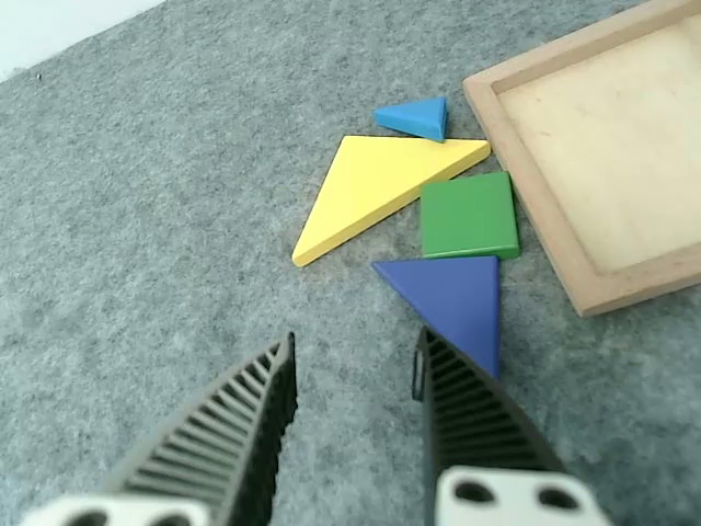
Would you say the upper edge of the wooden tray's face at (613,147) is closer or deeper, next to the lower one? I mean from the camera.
Deeper
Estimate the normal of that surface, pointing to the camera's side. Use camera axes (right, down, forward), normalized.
x=-0.32, y=-0.43, z=-0.84
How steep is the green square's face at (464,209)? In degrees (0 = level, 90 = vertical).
2°
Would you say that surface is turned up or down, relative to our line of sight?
Up
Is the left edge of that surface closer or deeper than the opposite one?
Deeper
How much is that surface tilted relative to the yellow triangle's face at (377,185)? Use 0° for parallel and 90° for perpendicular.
1°
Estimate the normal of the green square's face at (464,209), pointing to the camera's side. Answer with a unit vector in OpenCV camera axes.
x=-0.34, y=-0.48, z=-0.81
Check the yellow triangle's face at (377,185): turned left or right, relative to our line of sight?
Left
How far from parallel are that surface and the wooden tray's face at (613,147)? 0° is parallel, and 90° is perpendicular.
2°
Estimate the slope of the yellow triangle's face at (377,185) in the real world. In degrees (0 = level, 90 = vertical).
2°
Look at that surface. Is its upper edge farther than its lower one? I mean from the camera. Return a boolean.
True
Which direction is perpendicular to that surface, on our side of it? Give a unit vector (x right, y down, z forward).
x=-0.32, y=-0.47, z=-0.82
